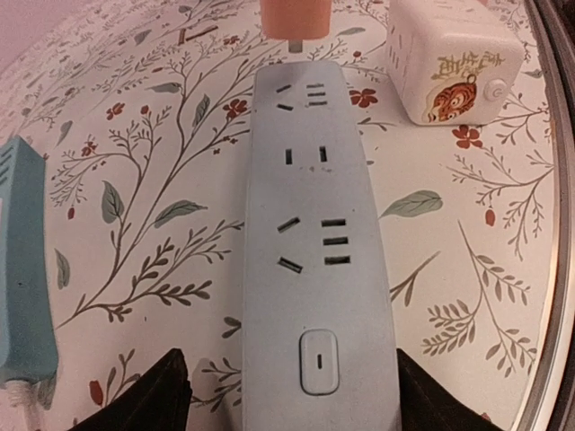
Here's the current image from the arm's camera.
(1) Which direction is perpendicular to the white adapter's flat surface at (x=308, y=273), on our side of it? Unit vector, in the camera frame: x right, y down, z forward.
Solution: x=-0.08, y=-0.49, z=-0.87
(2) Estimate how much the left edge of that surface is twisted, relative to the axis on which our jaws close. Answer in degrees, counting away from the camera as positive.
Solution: 5
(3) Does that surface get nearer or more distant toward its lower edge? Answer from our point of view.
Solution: nearer
